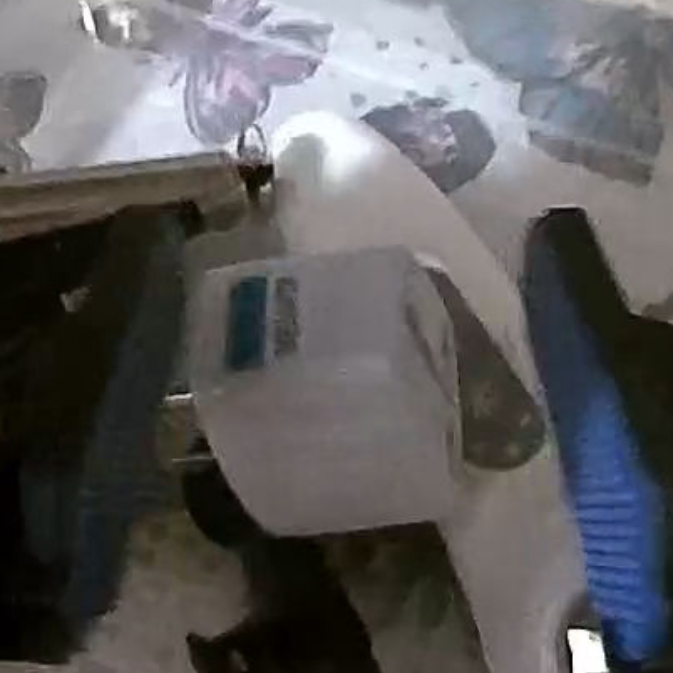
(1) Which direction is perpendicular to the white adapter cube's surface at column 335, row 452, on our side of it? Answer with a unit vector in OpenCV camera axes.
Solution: (0.01, 0.67, -0.74)
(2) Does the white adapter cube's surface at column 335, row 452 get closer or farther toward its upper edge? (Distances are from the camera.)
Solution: Closer
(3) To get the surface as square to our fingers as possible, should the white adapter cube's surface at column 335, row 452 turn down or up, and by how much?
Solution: Turn it up by 8 degrees
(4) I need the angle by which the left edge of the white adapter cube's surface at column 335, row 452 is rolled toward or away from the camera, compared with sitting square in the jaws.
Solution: Toward the camera by 1 degree
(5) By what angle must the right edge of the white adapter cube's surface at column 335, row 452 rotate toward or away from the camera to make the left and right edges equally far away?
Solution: Turn it toward the camera by 1 degree
